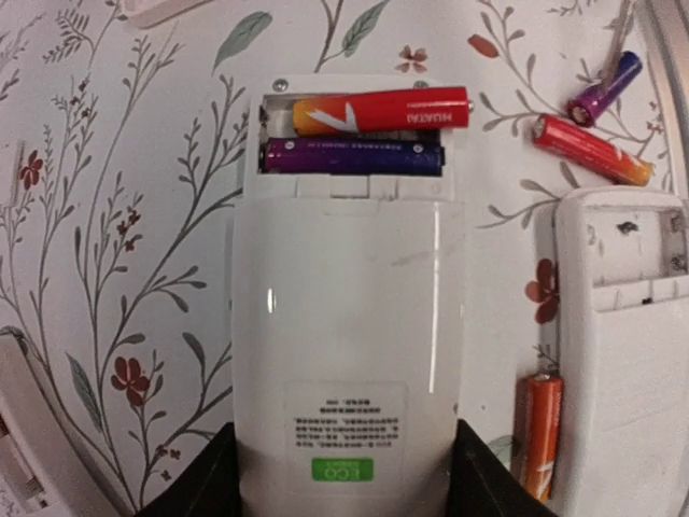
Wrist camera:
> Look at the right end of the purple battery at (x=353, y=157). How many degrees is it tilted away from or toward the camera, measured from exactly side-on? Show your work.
Ends: right (x=443, y=158); left (x=263, y=159)
Axis, left to right (right, down, forward): x=1.00, y=0.00, z=-0.03
Result: 0 degrees
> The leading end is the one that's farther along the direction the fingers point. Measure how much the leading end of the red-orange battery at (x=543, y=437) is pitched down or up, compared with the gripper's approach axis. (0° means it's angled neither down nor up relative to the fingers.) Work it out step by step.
Ends: upper (x=546, y=373); lower (x=535, y=501)
Axis, lower to upper (right, down, forward): x=-0.07, y=-1.00, z=0.05
Fingers: x=0.00, y=-0.44, z=0.90
Result: Up by 61 degrees
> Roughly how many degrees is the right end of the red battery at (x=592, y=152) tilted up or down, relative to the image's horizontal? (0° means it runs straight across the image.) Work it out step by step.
Ends: right (x=649, y=181); left (x=534, y=126)
Result: Down by 26 degrees
